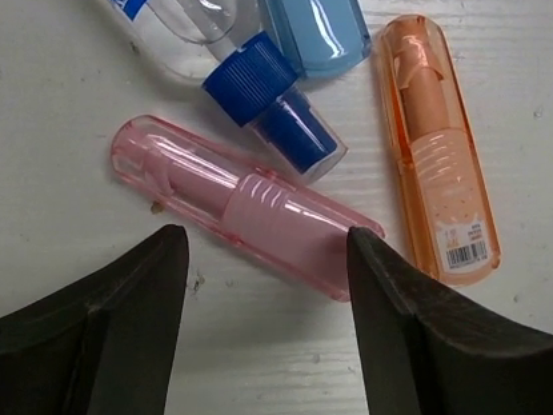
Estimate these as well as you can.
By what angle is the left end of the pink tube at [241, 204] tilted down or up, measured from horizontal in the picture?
28° up
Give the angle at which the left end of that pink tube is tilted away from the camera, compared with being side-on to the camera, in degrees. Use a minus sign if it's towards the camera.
-5
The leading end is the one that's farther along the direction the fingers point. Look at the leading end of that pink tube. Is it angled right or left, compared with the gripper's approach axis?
left
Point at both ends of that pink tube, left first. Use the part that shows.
[115, 137] and [365, 268]
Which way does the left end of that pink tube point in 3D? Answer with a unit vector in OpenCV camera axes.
(-0.88, -0.46, -0.14)
